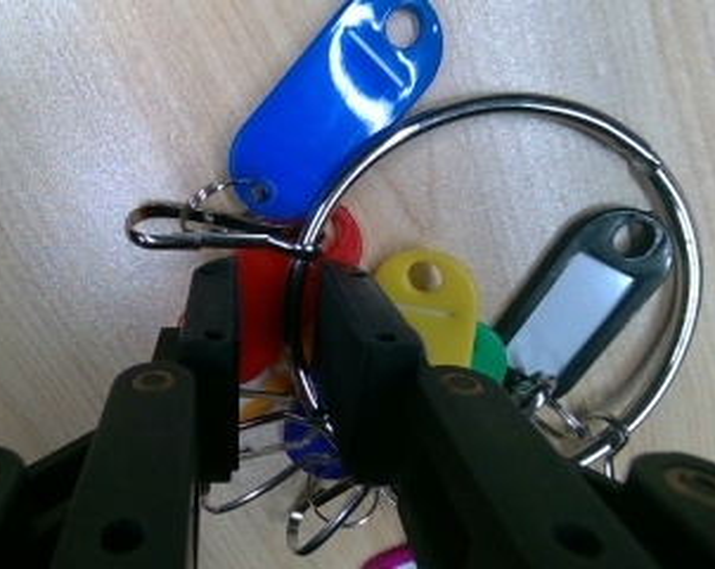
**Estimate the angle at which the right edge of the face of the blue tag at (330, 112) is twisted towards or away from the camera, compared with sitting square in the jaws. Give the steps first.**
Normal (right, down, forward): x=0.22, y=0.24, z=-0.94
Line between the fingertips: x=0.97, y=0.01, z=0.24
Result: 0 degrees

